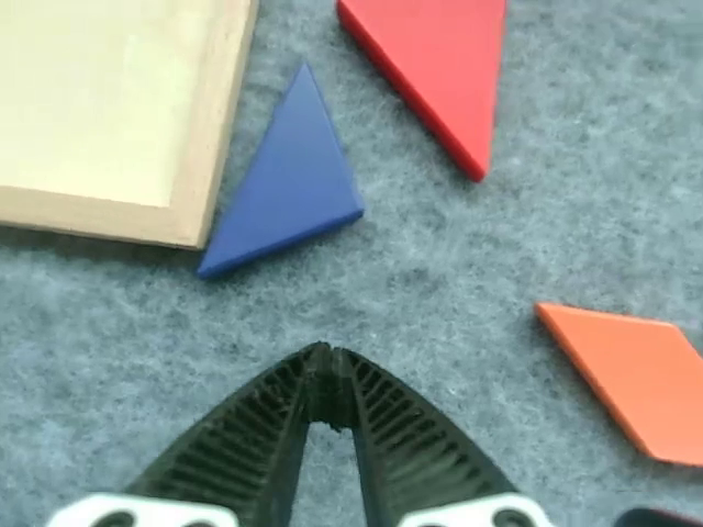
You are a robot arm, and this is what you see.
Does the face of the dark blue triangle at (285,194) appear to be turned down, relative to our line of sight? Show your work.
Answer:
Normal (right, down, forward): [-0.01, -0.16, -0.99]
Result: no
